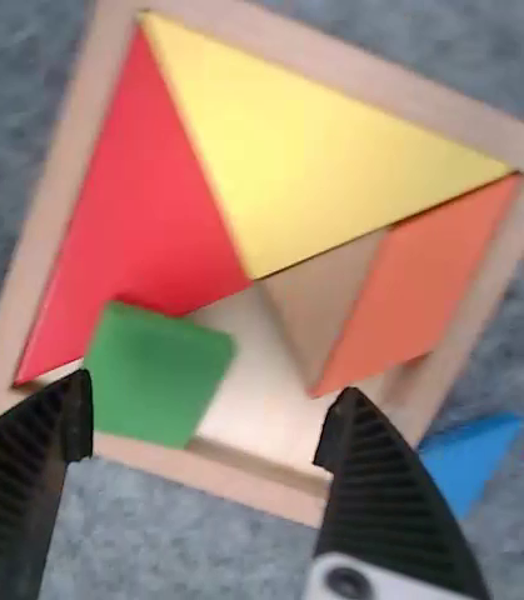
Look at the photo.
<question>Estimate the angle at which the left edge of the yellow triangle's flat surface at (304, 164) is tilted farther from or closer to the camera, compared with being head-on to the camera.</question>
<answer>closer by 16°</answer>
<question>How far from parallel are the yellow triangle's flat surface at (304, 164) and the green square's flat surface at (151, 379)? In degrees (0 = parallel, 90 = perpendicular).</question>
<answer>2°</answer>
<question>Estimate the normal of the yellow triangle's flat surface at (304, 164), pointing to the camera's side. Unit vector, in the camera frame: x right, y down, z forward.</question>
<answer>x=0.22, y=0.28, z=-0.94</answer>
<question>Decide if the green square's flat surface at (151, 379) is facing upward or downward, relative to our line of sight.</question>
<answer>down</answer>
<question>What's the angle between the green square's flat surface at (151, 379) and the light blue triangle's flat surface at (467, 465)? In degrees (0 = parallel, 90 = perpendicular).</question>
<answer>2°</answer>
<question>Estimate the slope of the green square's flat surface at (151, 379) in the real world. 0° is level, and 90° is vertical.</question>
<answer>2°</answer>
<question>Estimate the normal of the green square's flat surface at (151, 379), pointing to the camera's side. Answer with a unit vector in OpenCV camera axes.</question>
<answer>x=0.22, y=0.31, z=-0.92</answer>
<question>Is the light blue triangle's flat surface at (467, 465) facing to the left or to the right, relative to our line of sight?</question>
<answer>right</answer>
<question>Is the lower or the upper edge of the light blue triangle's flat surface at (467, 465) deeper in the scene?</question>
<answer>lower</answer>
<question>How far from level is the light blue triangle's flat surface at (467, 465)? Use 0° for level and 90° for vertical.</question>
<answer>3°</answer>
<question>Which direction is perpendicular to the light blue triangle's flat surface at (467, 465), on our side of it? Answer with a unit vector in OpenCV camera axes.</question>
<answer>x=0.20, y=0.30, z=-0.93</answer>
